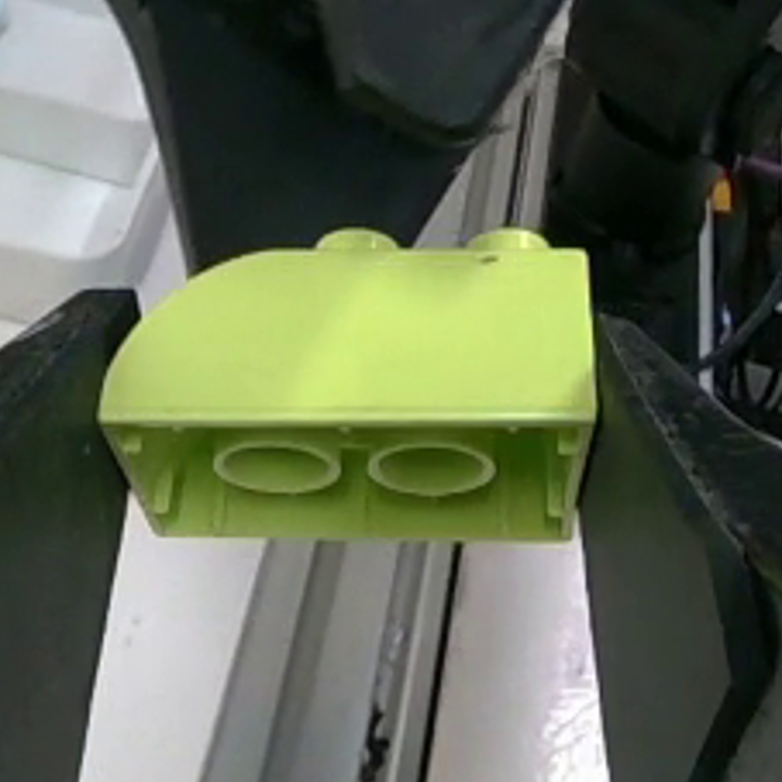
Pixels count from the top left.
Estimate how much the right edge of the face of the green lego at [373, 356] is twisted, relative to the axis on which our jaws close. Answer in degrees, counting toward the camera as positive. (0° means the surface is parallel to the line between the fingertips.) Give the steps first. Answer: Normal (right, down, forward): [-0.07, -0.46, -0.89]
Line between the fingertips: [1.00, 0.01, -0.02]
Result: 3
